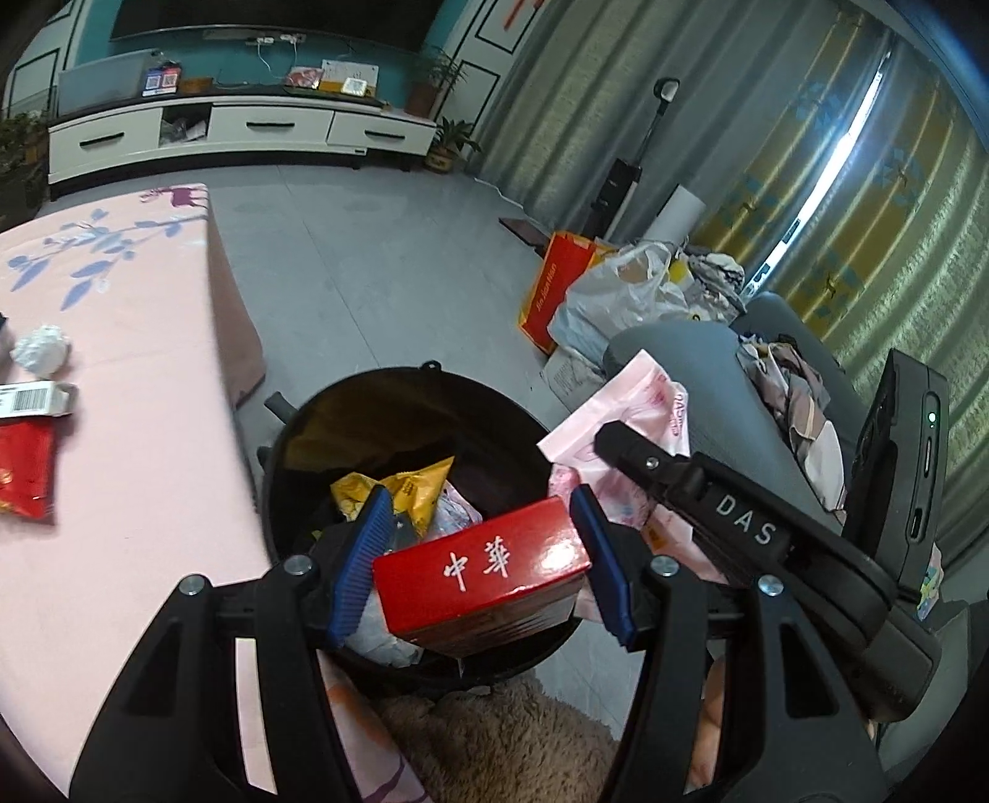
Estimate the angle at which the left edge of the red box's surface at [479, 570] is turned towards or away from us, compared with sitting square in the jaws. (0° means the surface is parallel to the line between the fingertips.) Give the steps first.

Normal (right, down, forward): (-0.10, -0.59, -0.80)
Line between the fingertips: (1.00, 0.01, 0.05)
Result: 8 degrees away

